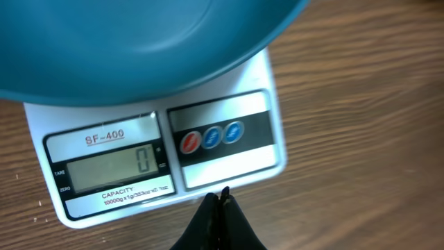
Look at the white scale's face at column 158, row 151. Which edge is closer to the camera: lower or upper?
the upper edge
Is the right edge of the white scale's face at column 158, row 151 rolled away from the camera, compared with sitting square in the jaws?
yes
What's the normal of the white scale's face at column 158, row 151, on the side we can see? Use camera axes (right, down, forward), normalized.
[0.17, 0.08, -0.98]
